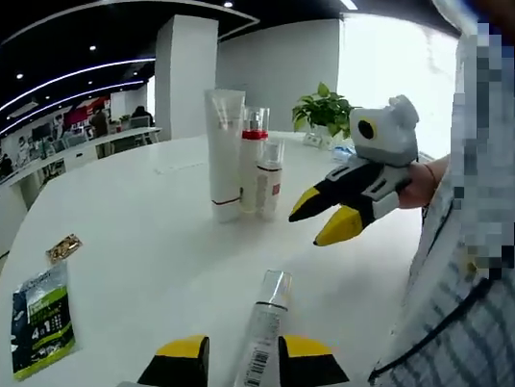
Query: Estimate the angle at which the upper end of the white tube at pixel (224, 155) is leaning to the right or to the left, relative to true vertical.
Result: left by 1 deg
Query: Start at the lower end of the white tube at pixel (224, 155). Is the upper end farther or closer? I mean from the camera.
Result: closer
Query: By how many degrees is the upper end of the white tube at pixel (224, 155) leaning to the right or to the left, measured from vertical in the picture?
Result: 0 deg
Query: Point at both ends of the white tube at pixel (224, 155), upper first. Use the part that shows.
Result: (224, 89) and (225, 221)
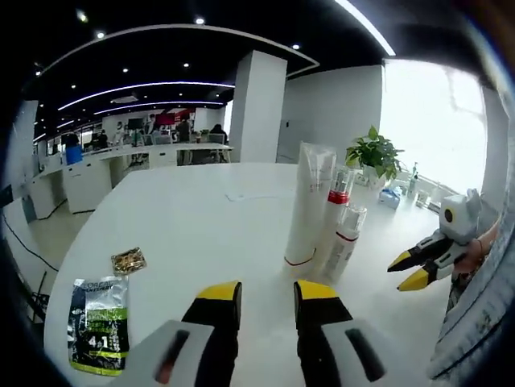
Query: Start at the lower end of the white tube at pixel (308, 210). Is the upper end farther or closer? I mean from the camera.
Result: closer
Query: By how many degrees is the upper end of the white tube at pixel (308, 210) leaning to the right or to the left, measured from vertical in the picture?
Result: right by 10 deg
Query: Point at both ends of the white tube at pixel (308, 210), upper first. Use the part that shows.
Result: (318, 144) and (294, 275)
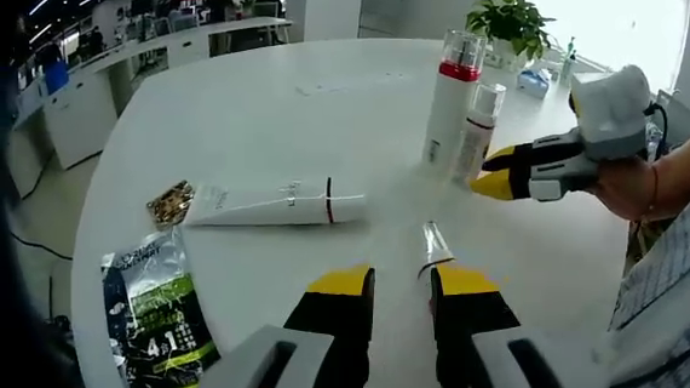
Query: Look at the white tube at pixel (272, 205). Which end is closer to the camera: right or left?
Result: right
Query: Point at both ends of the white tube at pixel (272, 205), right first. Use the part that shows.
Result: (365, 199) and (182, 206)
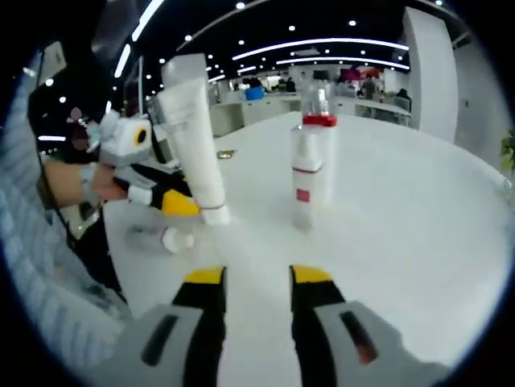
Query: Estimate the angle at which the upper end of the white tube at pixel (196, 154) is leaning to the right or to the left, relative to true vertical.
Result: right by 1 deg
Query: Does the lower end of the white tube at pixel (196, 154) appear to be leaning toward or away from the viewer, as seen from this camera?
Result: away
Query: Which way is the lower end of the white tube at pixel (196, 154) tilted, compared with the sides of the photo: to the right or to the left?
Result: right
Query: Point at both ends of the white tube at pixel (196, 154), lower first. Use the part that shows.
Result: (220, 225) and (180, 82)
